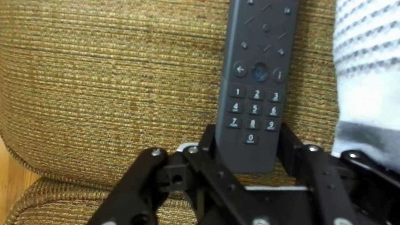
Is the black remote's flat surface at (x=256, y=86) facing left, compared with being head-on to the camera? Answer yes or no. no
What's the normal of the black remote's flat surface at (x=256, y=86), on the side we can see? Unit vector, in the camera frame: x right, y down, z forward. x=0.08, y=0.06, z=-0.99
